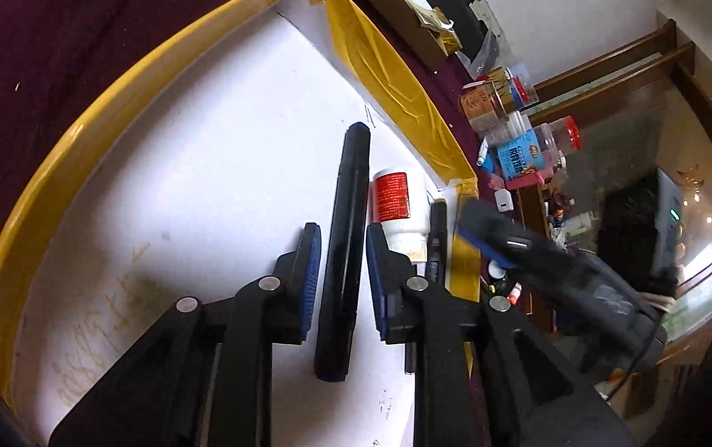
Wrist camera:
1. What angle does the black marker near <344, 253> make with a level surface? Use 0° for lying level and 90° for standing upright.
2 degrees
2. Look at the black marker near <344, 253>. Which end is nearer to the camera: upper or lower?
lower
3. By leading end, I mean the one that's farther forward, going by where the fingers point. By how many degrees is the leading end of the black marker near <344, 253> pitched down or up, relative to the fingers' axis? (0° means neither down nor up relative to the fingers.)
up by 43 degrees
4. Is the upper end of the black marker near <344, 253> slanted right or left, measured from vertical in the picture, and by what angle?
right by 6 degrees
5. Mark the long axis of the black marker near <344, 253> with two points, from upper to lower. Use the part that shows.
<358, 122> and <329, 382>
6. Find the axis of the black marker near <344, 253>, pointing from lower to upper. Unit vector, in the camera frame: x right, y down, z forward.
[0.09, -0.94, 0.33]
